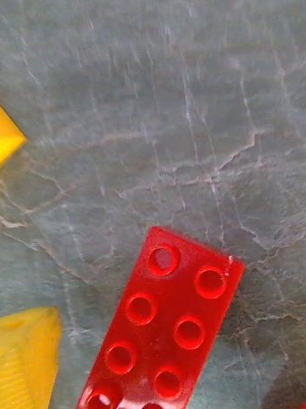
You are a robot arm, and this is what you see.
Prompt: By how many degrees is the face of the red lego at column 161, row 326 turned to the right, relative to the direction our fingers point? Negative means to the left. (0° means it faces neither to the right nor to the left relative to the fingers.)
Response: -15

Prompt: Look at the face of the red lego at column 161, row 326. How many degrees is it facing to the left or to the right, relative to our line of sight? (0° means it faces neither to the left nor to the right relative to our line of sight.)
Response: 17° left

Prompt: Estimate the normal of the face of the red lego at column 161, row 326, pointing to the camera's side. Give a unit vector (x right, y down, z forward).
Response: (-0.31, -0.06, -0.95)

